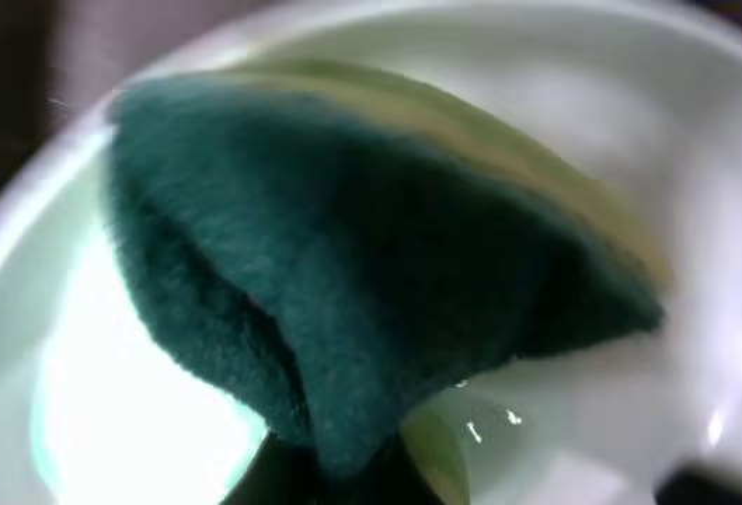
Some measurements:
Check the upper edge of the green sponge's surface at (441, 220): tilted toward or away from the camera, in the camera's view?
toward
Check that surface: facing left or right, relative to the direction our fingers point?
right
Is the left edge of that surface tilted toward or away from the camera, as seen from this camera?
toward
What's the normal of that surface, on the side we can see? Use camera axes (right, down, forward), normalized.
(0.23, 0.34, -0.91)
